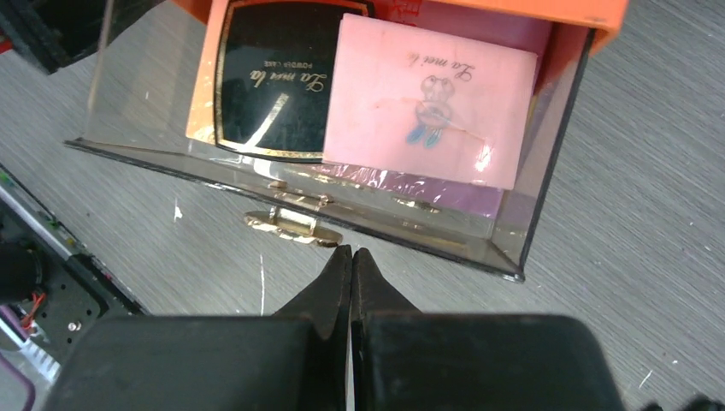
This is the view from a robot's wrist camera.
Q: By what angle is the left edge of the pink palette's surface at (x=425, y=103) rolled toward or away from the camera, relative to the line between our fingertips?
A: 0 deg
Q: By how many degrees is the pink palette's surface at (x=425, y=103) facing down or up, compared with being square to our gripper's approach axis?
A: up by 45 deg
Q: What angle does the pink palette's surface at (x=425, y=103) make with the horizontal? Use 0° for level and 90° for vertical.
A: 12 deg
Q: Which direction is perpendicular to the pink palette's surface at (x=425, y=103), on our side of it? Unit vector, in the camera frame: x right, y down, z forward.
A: [0.02, 0.07, -1.00]
